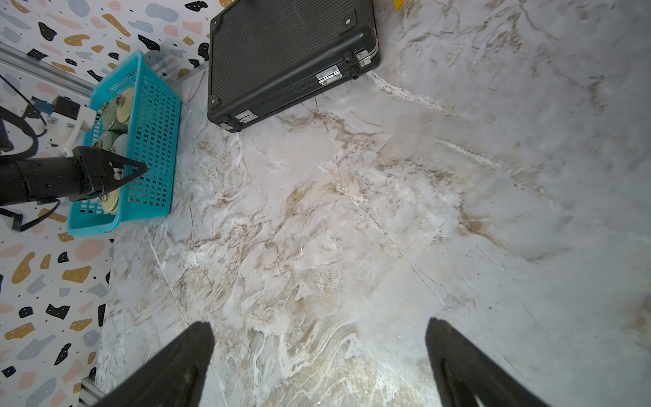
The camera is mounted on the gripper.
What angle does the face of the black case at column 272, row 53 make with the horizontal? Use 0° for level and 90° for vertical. 1 degree
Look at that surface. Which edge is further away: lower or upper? Upper
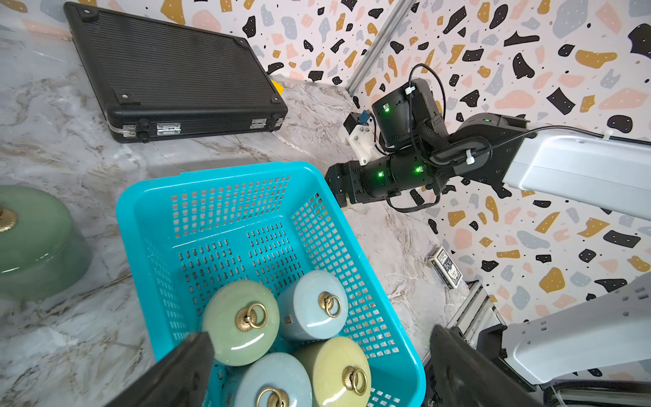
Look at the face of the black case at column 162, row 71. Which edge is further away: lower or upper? Upper
